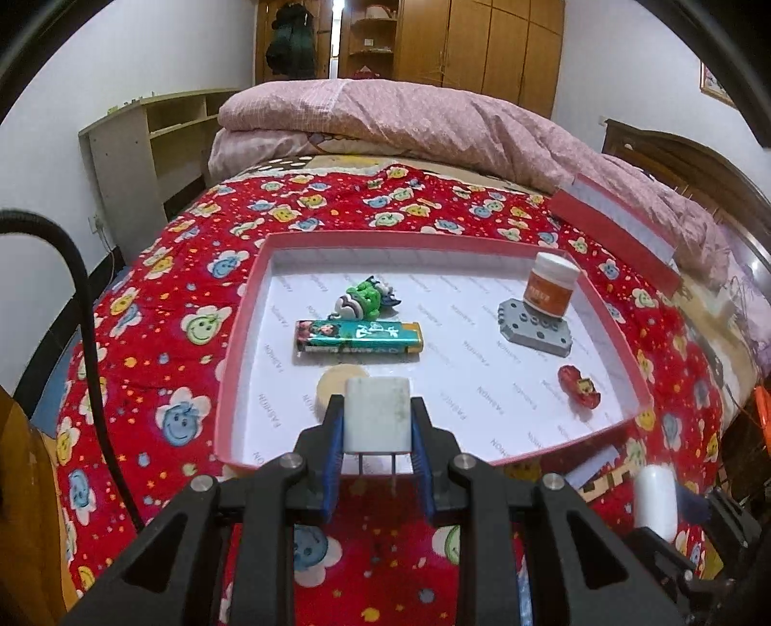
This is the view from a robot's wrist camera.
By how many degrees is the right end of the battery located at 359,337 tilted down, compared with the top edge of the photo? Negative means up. 1
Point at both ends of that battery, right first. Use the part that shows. 423,338 and 295,336
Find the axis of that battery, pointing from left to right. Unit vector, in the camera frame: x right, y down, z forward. [0.98, 0.03, 0.18]
